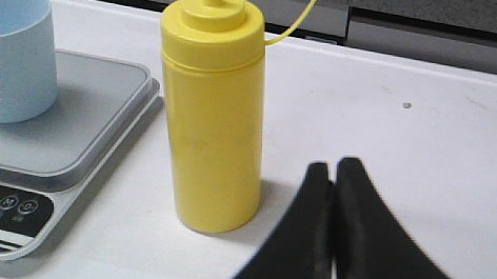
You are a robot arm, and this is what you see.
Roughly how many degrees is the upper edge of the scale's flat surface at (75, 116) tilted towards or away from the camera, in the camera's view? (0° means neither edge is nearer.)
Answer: Away from the camera by 52°
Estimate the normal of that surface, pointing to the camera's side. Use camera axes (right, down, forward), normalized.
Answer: x=0.01, y=-0.74, z=-0.67
